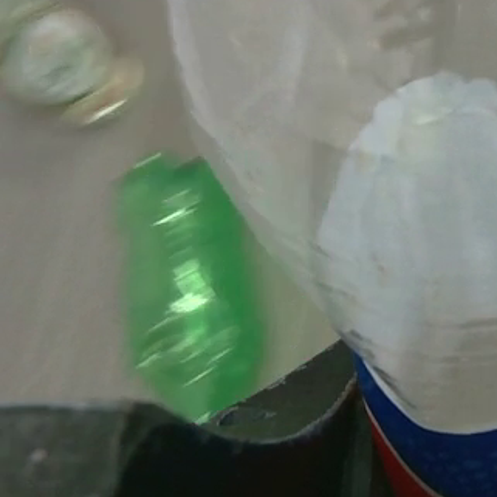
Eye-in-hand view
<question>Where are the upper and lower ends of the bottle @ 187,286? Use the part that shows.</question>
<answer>163,154 and 212,418</answer>
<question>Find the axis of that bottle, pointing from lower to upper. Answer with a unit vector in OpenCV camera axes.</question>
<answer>(-0.19, -0.93, 0.30)</answer>
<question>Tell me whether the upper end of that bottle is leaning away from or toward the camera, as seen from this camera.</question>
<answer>Away.</answer>
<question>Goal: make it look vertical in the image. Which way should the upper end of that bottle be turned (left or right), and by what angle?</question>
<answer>Turn it 11° right.</answer>
